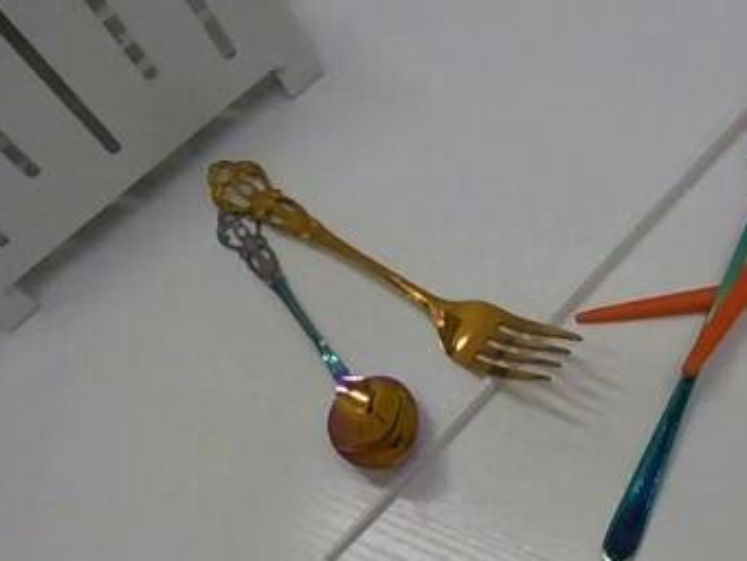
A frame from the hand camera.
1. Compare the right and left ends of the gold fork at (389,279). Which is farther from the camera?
Left.
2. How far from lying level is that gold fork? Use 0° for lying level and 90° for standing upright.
0 degrees.
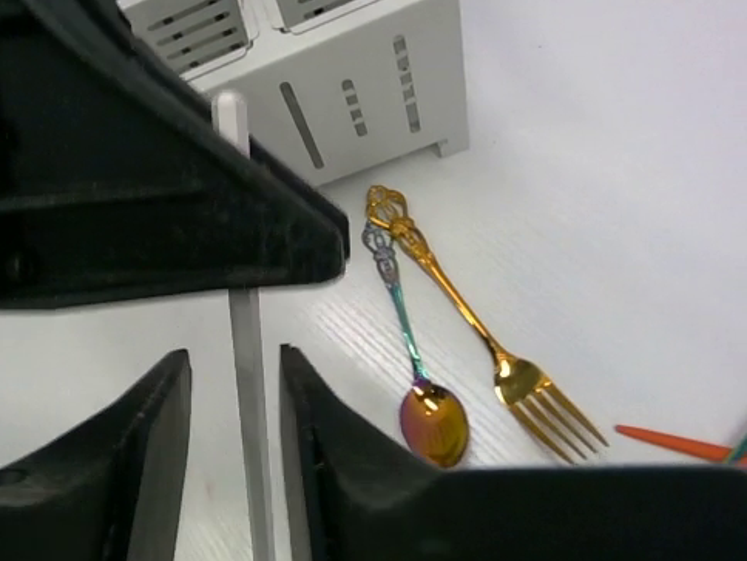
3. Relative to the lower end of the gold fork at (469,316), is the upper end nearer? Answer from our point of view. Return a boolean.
False
